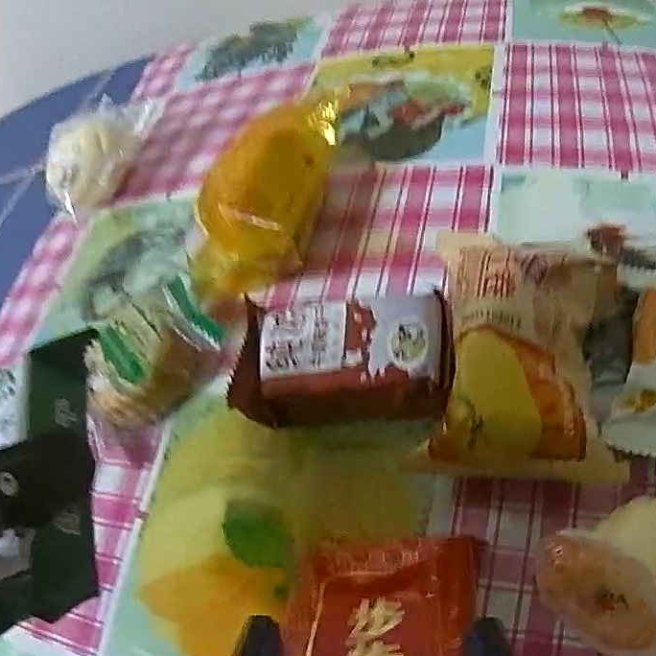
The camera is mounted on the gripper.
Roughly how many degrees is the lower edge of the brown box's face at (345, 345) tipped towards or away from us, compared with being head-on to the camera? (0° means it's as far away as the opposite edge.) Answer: 36 deg towards.
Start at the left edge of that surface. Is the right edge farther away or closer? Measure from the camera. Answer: Closer.
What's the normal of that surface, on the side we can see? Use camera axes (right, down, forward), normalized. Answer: x=-0.31, y=-0.59, z=-0.75
